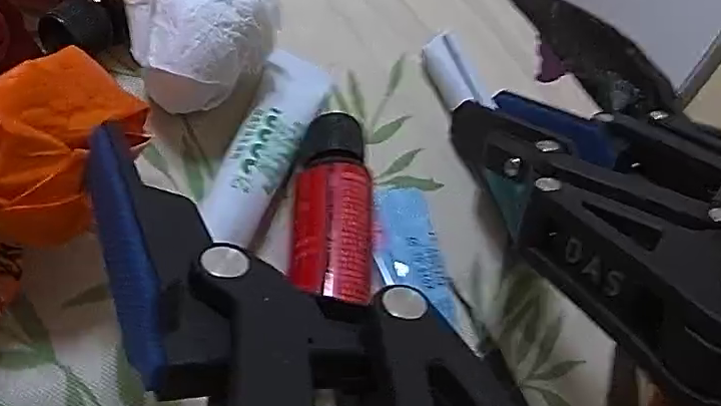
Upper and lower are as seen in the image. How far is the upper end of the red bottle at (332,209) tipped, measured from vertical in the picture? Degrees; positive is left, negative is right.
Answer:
-2
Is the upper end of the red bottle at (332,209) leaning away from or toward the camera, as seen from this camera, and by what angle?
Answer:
35° away from the camera.
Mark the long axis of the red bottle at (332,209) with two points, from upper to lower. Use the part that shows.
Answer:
(332,112) and (326,307)
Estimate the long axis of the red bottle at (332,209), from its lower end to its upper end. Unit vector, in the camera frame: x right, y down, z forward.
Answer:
x=-0.04, y=-0.82, z=0.57
